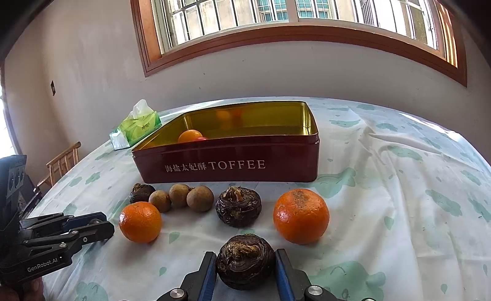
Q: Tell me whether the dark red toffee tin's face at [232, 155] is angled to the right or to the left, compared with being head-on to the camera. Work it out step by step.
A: Normal (right, down, forward): x=-0.21, y=0.41, z=-0.89
Result: left
